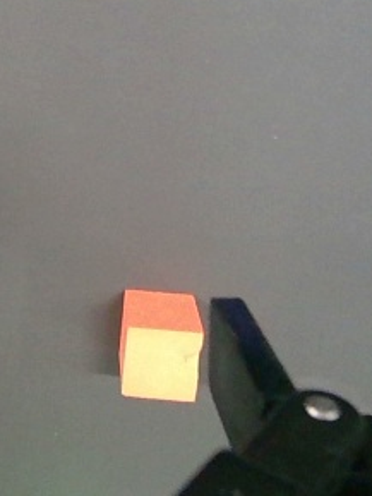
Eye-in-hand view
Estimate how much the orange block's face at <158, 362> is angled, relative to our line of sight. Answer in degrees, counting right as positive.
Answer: 4
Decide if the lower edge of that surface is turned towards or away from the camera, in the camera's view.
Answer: away
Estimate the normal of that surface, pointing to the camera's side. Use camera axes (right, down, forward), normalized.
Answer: [0.11, 0.39, -0.92]
